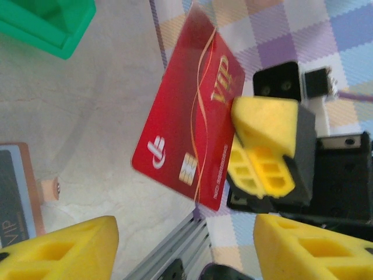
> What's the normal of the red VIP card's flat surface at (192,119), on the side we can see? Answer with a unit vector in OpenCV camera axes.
x=0.75, y=-0.08, z=-0.66
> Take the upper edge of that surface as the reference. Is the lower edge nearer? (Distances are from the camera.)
yes
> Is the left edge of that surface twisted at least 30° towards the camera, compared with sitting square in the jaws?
yes
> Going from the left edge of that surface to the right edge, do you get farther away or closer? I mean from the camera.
farther away
